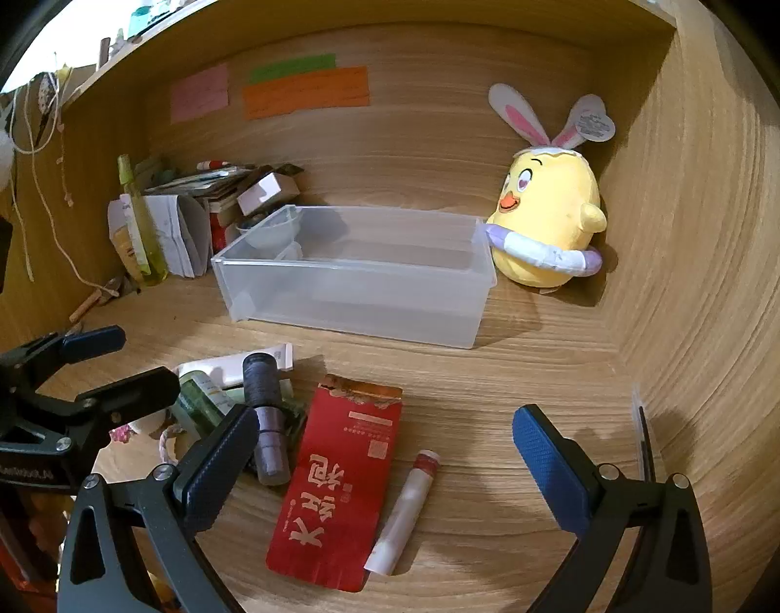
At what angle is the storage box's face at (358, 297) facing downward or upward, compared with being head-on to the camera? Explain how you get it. Normal (right, down, forward): [-0.18, 0.63, -0.76]
Result: 39° down
